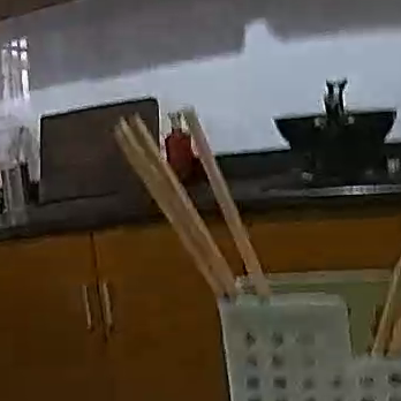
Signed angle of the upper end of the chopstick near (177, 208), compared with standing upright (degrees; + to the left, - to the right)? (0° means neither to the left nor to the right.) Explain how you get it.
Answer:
Ends: upper (123, 120); lower (231, 297)
Axis, lower to upper (right, down, forward): [-0.50, -0.84, -0.20]
Up: [-0.09, -0.99, -0.07]
Result: 26
